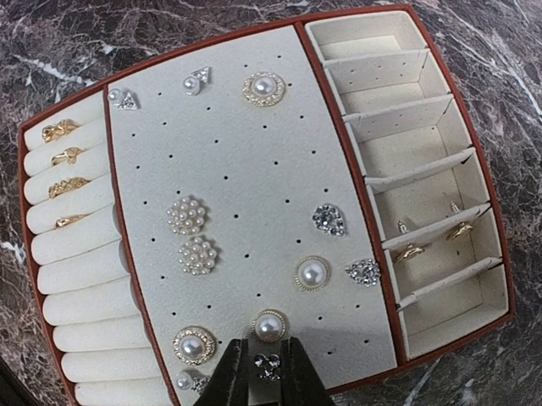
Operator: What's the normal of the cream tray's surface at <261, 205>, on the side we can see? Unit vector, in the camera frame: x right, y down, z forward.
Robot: [-0.04, -0.12, -0.99]
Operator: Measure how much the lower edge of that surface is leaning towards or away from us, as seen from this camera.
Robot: Towards by 6 deg.
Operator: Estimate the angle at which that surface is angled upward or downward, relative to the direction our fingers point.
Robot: Up by 32 deg.
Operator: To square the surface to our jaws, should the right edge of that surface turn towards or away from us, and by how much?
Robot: Turn it away from us by 3 deg.
